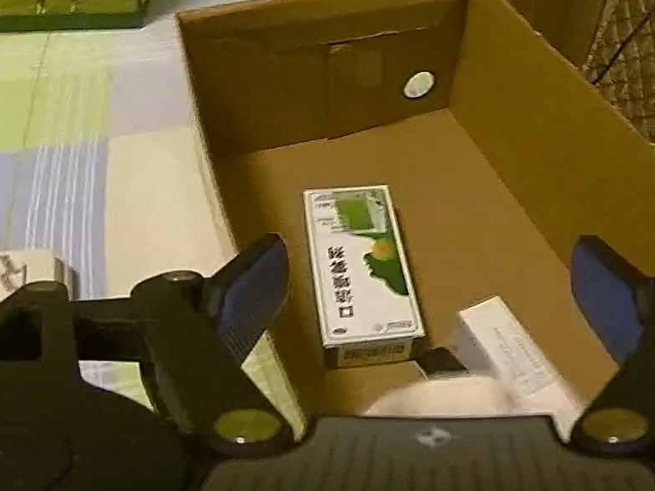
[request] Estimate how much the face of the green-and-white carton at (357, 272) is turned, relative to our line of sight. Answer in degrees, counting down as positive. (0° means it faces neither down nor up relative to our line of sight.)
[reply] -35
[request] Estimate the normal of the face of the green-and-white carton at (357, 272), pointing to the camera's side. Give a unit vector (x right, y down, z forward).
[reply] [0.01, -0.60, -0.80]
